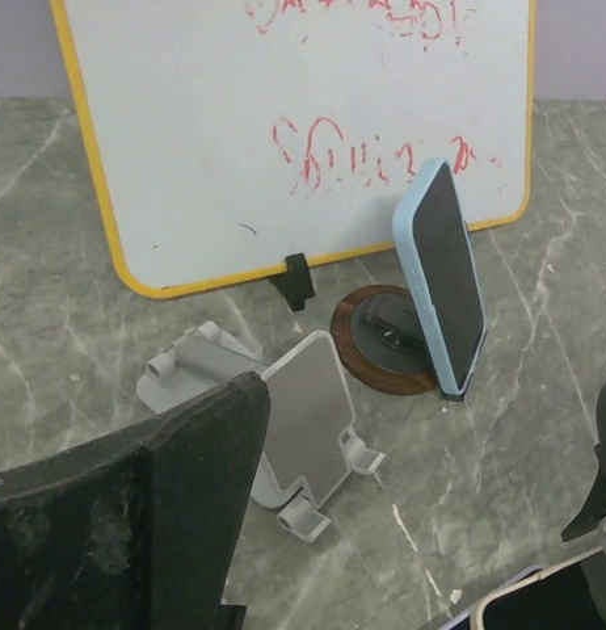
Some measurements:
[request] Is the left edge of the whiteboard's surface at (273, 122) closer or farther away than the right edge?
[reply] closer
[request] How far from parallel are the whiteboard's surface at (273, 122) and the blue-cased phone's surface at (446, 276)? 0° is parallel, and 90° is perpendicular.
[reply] 29°
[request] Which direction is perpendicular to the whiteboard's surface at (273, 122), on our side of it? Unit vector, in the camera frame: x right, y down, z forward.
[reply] (0.46, 0.26, -0.85)
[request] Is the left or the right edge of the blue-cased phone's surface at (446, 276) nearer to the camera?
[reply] left
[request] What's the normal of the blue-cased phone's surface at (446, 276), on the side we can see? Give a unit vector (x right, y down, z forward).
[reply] (0.82, 0.07, -0.57)
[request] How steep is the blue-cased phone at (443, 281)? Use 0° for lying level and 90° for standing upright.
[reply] 55°
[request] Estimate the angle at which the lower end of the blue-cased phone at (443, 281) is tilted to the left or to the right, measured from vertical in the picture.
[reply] right by 11°
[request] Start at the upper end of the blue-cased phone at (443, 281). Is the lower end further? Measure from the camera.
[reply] yes
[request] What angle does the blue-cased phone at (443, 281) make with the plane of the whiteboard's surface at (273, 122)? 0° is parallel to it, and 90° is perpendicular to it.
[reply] 7°
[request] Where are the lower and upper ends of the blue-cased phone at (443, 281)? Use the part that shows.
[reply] (466, 398) and (419, 161)
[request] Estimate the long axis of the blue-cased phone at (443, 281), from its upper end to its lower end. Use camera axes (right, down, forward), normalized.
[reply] (0.30, 0.79, 0.53)
